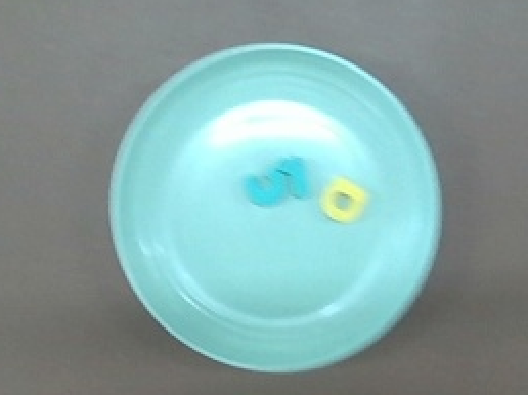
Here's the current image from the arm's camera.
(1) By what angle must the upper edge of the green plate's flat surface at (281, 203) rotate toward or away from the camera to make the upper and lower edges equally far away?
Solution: turn it away from the camera by 3°
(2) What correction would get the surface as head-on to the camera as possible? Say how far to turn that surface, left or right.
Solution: turn it right by 2°
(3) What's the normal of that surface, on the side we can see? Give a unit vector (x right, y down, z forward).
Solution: x=-0.06, y=0.05, z=-1.00
